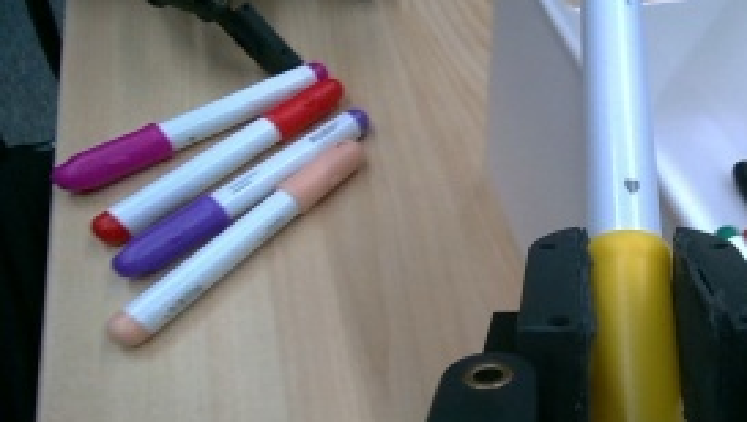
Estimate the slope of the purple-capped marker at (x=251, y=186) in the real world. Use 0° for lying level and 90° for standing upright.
1 deg
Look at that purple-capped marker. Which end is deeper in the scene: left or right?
right
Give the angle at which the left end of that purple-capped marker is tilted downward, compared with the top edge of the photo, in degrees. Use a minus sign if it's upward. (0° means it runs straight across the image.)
34
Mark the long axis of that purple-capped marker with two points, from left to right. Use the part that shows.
(x=121, y=274) and (x=363, y=110)
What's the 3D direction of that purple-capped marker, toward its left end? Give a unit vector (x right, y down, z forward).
[-0.70, 0.60, -0.38]
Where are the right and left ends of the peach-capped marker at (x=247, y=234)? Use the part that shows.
(x=359, y=145) and (x=116, y=340)
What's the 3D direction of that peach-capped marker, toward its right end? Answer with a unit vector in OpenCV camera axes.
[0.65, -0.63, 0.43]
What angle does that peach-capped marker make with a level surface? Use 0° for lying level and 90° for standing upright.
1 deg
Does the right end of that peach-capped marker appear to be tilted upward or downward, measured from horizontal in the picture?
up
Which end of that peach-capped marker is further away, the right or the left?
right
